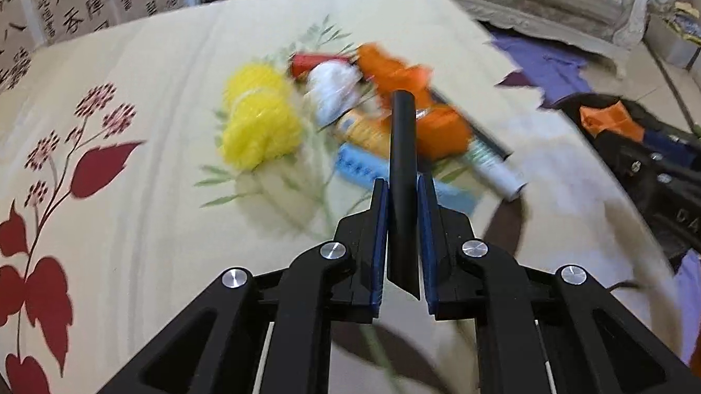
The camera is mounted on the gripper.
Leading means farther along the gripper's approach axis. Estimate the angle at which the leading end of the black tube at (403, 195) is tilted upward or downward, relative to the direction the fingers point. Upward by 41 degrees.
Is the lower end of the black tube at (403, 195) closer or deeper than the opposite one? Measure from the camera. Closer.
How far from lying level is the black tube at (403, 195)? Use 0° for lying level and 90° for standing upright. 15 degrees.
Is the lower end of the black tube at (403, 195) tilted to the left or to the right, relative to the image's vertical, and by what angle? To the left by 1 degree.
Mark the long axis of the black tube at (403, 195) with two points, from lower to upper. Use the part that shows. (402, 298) and (404, 91)
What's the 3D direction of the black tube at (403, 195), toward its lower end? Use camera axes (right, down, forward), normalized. x=-0.08, y=0.95, z=-0.30
